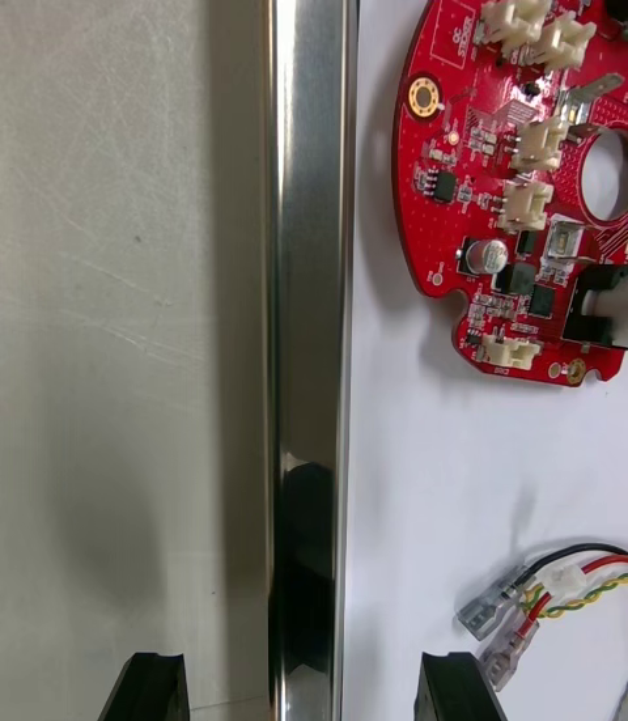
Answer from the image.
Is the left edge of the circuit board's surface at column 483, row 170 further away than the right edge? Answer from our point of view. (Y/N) N
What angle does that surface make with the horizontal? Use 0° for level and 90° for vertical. 2 degrees
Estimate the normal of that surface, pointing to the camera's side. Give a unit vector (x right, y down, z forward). x=0.32, y=0.14, z=-0.94
